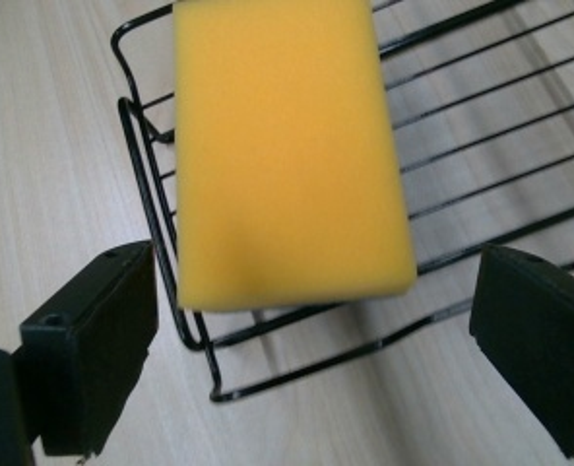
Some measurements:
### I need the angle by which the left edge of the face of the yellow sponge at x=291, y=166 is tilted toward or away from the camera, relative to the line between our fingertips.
Away by 9 degrees

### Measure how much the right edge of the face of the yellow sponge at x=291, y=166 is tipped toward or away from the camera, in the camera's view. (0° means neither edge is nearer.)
Toward by 6 degrees

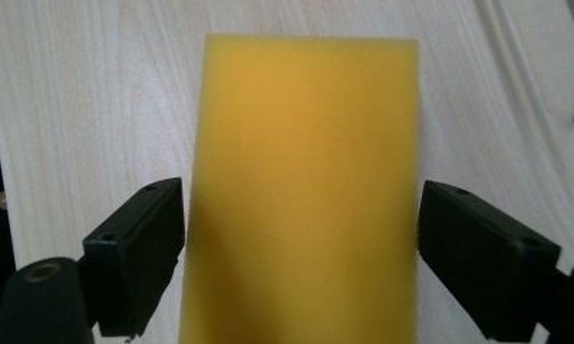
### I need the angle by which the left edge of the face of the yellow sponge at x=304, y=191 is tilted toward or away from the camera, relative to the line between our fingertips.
Away by 2 degrees

